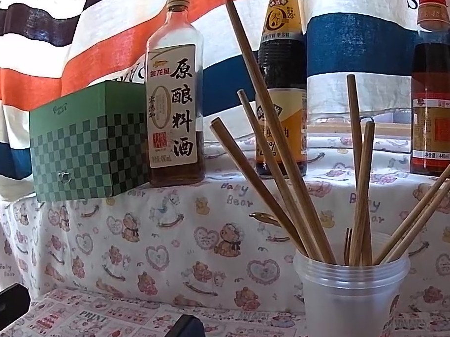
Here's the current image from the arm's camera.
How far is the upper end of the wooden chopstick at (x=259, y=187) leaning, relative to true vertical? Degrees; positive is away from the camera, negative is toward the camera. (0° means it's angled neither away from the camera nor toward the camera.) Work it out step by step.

Ends: upper (x=212, y=120); lower (x=308, y=253)
Axis, lower to upper (right, down, forward): (-0.59, -0.81, -0.05)
Up: (-0.05, -1.00, -0.08)
Result: -3

